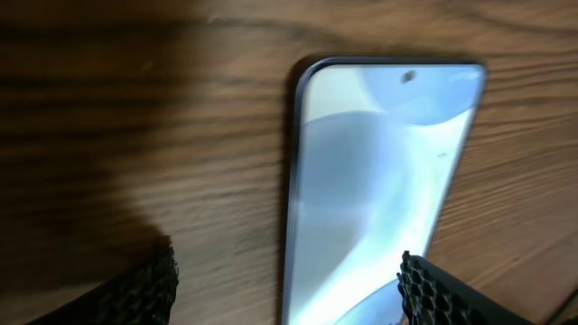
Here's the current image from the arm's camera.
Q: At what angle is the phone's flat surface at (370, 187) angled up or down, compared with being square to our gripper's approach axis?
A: 1° down.
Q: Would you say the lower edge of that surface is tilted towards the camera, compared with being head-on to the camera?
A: No.
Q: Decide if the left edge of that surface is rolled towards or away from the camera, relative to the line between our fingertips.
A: Towards.
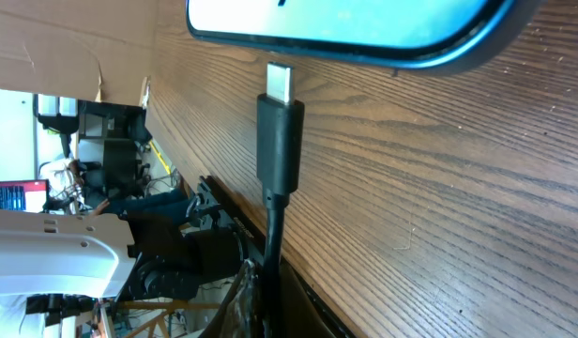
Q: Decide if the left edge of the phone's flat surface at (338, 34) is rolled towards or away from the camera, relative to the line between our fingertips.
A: Away.
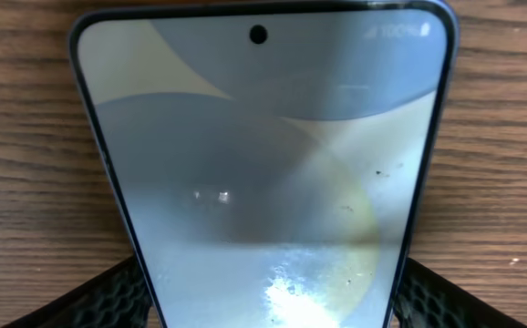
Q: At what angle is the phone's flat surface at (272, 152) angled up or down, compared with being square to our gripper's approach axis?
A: 4° down.
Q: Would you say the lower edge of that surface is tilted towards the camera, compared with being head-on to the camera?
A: No.
